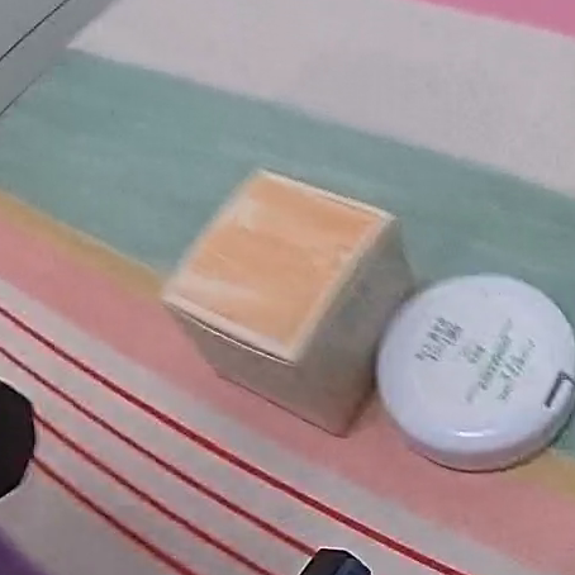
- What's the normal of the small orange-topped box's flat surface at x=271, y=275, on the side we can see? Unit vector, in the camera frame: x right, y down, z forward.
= (-0.34, -0.54, -0.77)
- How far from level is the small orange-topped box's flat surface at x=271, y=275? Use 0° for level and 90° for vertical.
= 2 degrees
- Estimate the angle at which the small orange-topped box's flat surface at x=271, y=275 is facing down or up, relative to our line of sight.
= Up by 36 degrees
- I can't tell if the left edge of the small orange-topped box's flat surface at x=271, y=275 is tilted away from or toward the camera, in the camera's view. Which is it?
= Away from the camera
